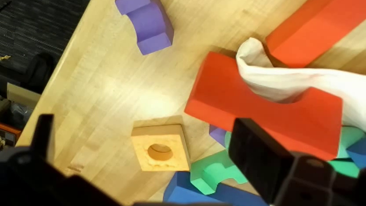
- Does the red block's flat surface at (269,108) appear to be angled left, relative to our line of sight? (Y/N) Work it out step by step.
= Normal (right, down, forward): x=0.25, y=-0.46, z=-0.85
Result: N
